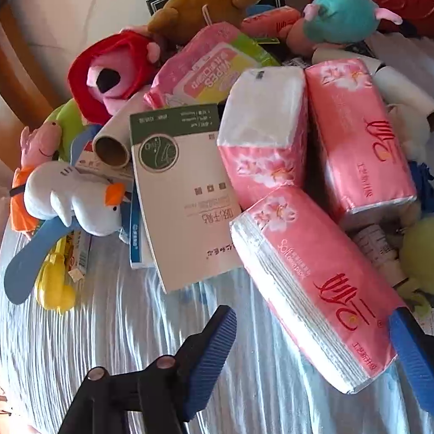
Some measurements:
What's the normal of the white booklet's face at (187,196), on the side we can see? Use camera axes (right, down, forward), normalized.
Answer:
(0.21, -0.16, -0.96)
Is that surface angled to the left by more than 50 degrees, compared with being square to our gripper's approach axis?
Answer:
nope
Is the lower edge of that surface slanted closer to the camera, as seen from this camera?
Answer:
yep
